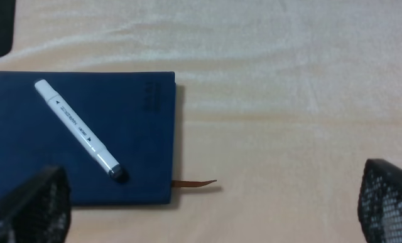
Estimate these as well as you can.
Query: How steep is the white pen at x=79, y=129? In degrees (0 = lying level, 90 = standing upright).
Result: 0 degrees
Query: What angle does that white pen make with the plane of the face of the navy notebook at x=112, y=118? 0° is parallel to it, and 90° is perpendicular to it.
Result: 1 degree
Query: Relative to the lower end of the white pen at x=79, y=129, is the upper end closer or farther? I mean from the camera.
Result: farther
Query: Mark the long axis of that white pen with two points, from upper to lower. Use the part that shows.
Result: x=37, y=81 and x=120, y=176
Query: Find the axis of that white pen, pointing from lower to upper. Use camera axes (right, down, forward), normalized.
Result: [-0.68, -0.61, 0.39]
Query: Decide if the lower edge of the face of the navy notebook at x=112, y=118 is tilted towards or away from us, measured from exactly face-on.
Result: towards
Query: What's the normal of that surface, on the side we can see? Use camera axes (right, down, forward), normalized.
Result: [0.00, -0.52, -0.85]
